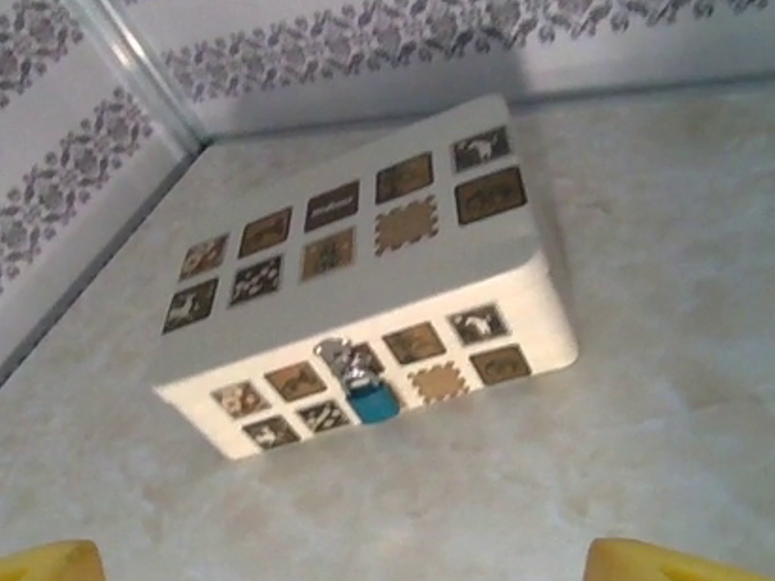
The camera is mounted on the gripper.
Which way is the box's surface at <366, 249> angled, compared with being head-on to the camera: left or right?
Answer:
left
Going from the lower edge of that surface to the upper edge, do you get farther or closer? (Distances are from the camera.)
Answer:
farther
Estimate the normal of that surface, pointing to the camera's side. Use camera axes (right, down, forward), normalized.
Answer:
[-0.42, -0.66, -0.62]
